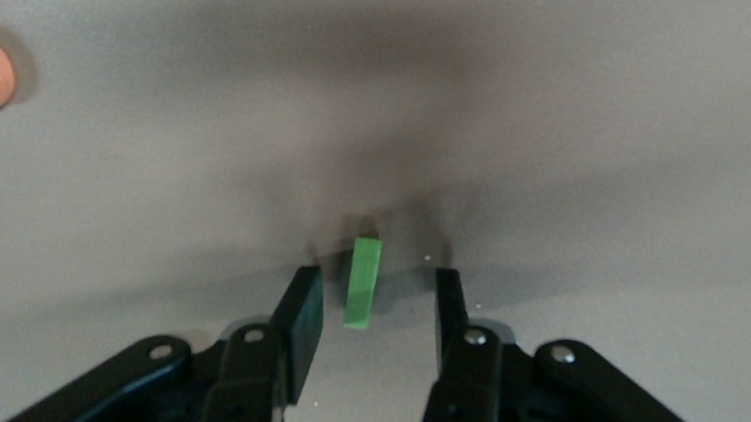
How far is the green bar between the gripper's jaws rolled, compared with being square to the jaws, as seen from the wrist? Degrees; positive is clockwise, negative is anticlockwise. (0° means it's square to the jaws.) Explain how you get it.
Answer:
Ends: lower [355, 328]; upper [369, 238]
Axis, upper to lower (right, down, forward): (-0.13, 0.92, 0.37)
Fingers: (0.07, -0.30, 0.95)
Result: 9
